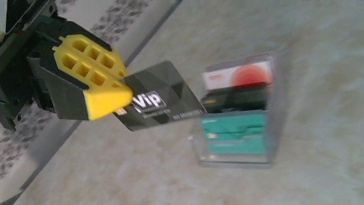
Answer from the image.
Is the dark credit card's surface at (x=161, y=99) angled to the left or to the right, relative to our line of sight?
left
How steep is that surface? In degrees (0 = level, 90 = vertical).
85 degrees
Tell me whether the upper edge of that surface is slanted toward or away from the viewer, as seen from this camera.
toward
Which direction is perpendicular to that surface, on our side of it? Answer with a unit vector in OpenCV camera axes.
[-0.30, 0.67, -0.68]
